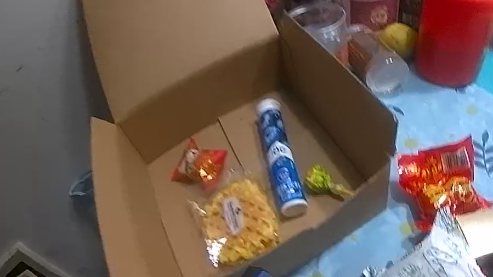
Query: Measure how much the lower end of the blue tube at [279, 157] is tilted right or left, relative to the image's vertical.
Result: Right by 15 deg
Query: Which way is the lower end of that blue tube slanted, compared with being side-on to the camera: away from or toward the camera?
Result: Toward the camera
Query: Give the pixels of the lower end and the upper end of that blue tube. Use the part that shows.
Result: [297, 216] and [265, 98]
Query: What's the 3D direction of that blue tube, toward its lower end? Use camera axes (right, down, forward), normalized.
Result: [0.15, 0.76, -0.64]
